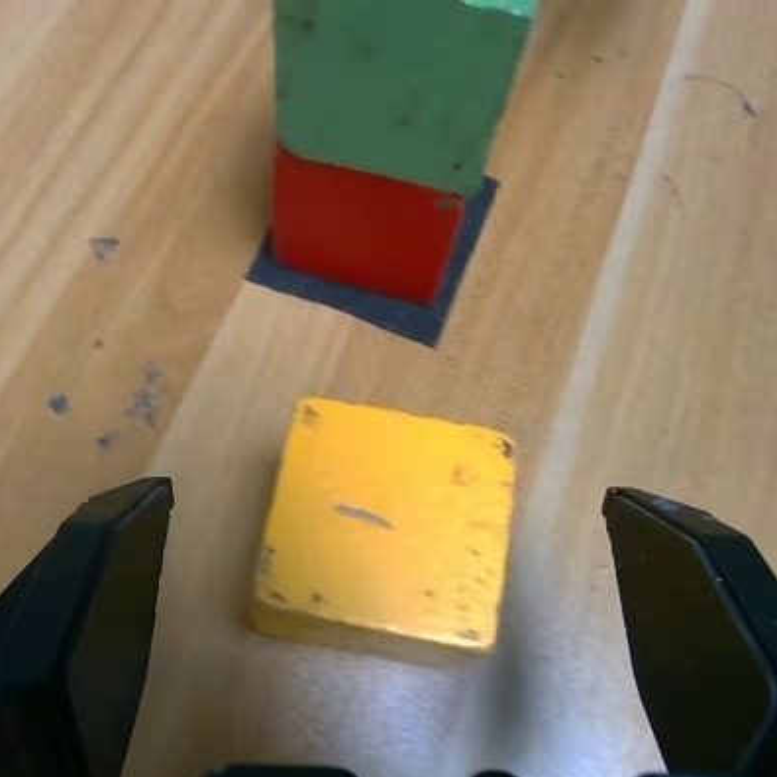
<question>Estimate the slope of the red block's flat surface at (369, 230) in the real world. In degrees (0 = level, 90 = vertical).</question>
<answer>89 deg.</answer>
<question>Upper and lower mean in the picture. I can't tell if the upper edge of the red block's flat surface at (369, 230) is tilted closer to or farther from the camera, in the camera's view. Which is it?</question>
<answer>Closer to the camera.</answer>
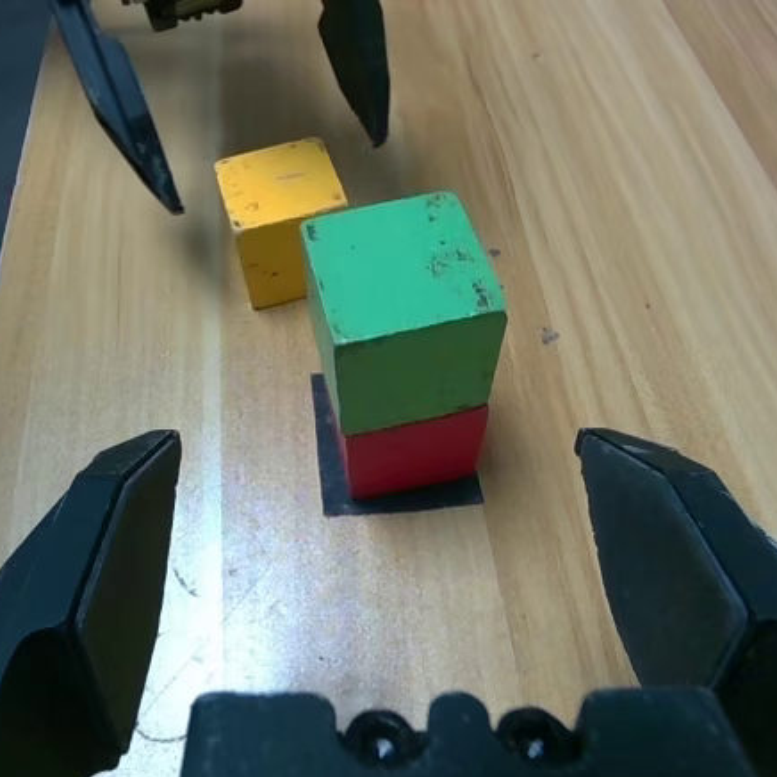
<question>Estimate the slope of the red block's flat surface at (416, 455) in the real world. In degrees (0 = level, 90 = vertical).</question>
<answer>87 deg.</answer>
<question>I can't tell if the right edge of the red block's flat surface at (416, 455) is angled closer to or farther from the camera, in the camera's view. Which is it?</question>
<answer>Farther from the camera.</answer>
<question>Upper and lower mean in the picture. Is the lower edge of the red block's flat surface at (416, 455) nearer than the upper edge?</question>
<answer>No.</answer>
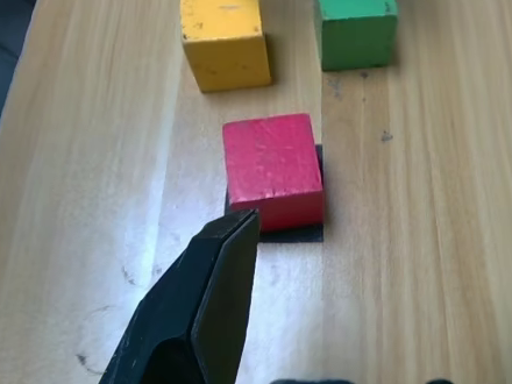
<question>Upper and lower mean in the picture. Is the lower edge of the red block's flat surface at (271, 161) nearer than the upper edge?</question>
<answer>Yes.</answer>
